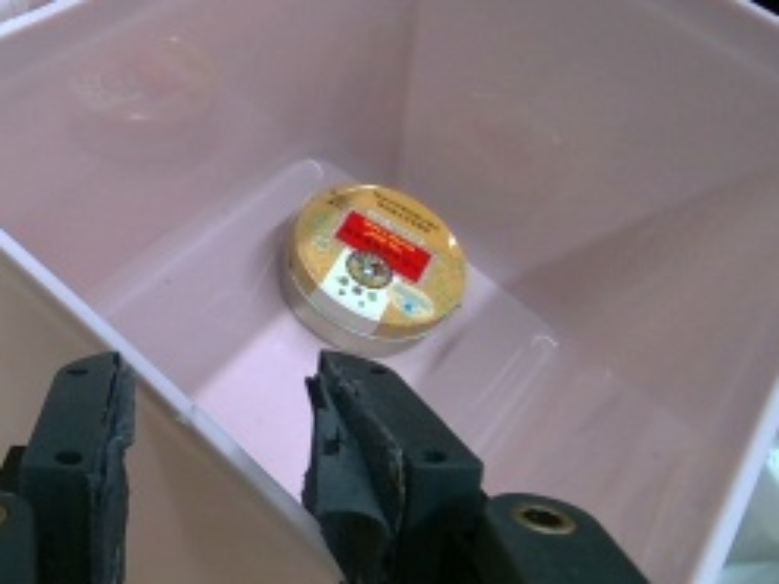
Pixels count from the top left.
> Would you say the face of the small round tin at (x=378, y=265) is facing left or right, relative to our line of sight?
right
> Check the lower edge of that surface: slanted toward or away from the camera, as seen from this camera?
toward
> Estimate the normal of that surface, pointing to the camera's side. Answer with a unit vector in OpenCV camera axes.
[0.38, -0.57, -0.73]
